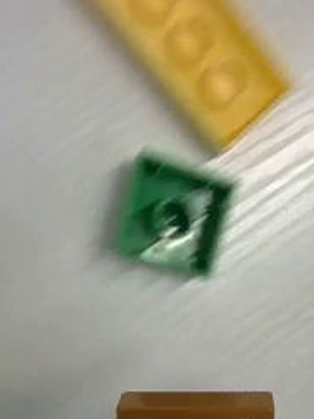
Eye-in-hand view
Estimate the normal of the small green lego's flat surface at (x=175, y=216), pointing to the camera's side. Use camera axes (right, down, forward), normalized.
[0.06, 0.09, -0.99]
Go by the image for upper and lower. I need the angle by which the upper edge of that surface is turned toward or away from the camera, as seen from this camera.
Toward the camera by 6°
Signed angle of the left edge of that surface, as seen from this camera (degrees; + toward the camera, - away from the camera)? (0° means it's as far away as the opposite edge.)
5
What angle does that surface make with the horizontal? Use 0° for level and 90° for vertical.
10°
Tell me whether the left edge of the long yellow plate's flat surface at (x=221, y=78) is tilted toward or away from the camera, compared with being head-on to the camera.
Toward the camera
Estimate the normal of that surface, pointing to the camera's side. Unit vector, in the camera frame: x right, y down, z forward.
[0.12, -0.05, -0.99]
